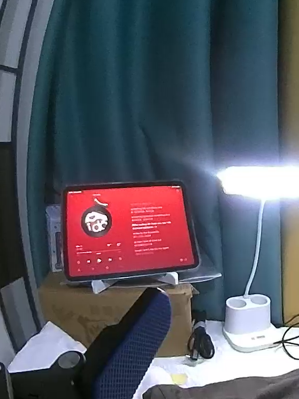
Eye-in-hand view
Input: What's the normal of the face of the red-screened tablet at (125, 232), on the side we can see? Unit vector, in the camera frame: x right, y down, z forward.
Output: x=0.06, y=-0.44, z=-0.90
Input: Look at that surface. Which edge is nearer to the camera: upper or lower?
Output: The lower edge
